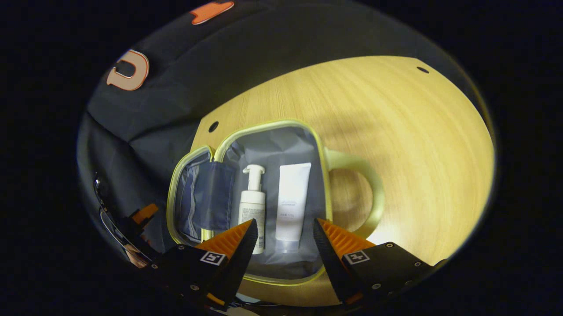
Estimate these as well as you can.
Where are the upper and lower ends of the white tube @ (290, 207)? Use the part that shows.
(293, 162) and (286, 253)

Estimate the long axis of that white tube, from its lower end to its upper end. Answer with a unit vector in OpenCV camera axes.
x=0.07, y=-0.93, z=0.37

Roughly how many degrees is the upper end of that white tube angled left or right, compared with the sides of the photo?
4 degrees right.

